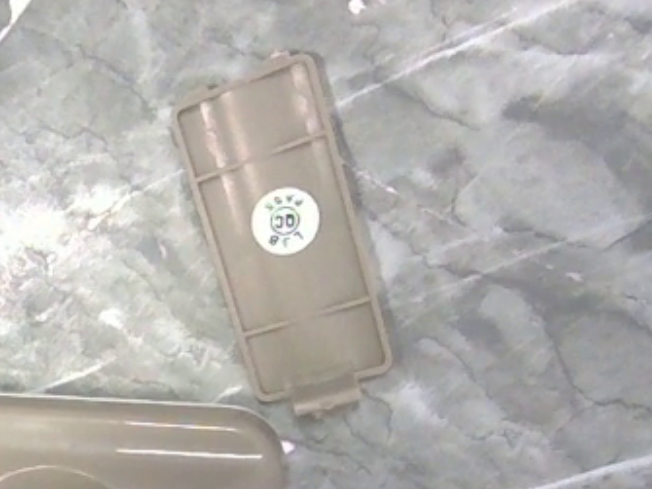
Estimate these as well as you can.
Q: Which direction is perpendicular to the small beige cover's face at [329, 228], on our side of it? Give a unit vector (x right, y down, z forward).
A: x=0.04, y=0.18, z=-0.98
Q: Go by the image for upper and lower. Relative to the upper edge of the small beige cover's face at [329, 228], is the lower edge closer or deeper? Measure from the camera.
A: deeper
